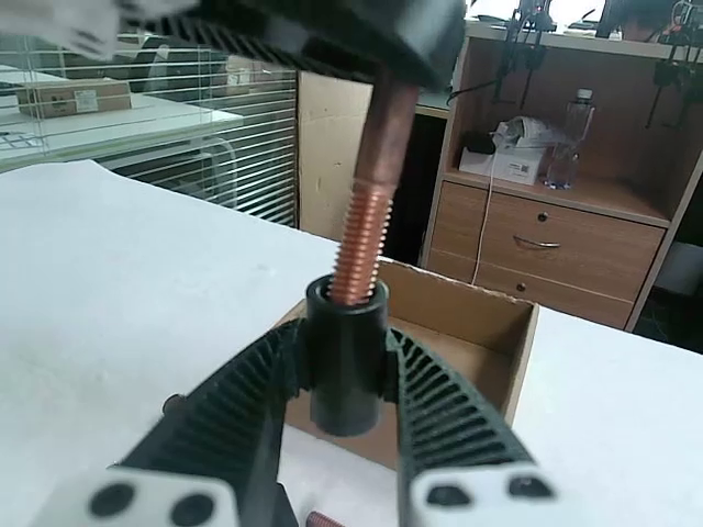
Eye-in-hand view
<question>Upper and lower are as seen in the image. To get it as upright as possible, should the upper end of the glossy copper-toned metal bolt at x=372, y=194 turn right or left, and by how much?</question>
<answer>Turn it left by 6°</answer>
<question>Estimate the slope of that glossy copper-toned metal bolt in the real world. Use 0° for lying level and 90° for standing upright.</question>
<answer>79°</answer>
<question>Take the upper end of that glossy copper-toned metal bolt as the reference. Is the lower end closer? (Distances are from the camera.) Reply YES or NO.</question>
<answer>NO</answer>
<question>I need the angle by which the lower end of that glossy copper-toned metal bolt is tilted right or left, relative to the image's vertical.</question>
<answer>Left by 12°</answer>
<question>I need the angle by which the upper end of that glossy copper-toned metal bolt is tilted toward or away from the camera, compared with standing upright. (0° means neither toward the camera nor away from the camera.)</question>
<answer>Away from the camera by 9°</answer>
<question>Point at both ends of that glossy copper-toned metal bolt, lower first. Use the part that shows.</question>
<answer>x=348, y=306 and x=397, y=74</answer>
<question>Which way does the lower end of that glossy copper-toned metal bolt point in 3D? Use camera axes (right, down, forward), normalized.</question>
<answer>(-0.19, 0.93, 0.32)</answer>
